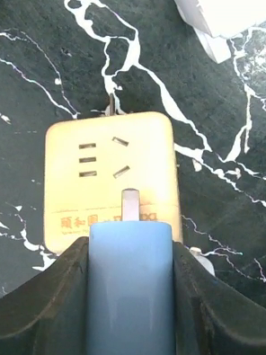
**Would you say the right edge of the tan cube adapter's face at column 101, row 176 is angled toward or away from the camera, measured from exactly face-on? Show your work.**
Normal (right, down, forward): [-0.16, -0.18, -0.97]
Result: toward

